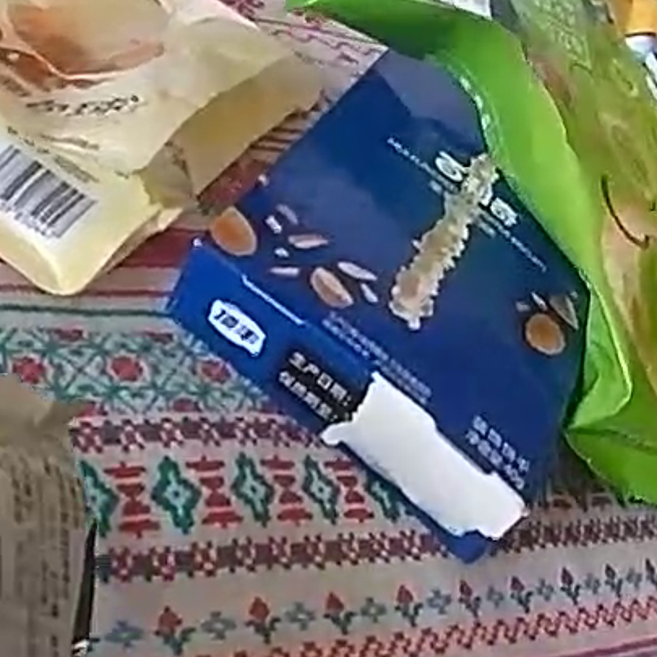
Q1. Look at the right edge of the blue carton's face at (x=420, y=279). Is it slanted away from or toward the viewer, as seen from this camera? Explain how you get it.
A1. Normal (right, down, forward): (0.44, -0.64, -0.64)
Result: away from the viewer

